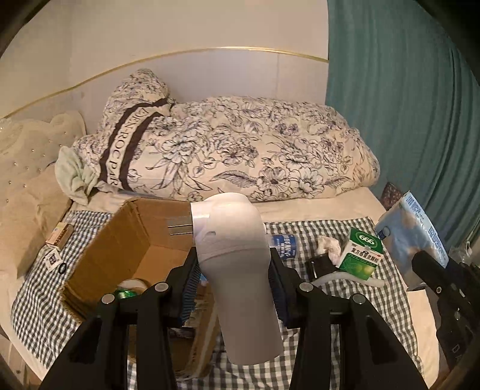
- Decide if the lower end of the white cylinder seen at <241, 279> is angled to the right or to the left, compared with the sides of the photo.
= to the right
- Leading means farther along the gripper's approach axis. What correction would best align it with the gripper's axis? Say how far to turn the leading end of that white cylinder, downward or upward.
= turn it downward by 61 degrees
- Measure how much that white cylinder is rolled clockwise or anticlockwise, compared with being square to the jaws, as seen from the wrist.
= anticlockwise by 11 degrees
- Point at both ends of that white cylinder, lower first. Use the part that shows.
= <256, 364> and <226, 192>
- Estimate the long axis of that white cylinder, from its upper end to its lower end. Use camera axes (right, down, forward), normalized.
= x=0.18, y=0.94, z=-0.28
